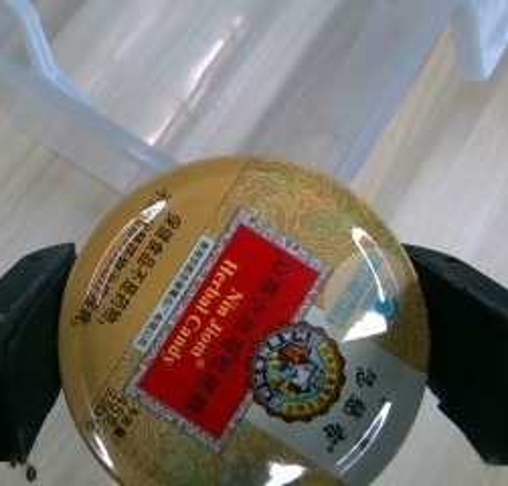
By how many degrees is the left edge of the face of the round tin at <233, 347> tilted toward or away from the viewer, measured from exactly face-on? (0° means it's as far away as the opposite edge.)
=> 5° toward
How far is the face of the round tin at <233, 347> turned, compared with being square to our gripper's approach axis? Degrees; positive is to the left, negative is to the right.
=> 0
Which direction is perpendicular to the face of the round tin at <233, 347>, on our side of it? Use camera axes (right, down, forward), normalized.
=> (0.13, -0.11, -0.98)
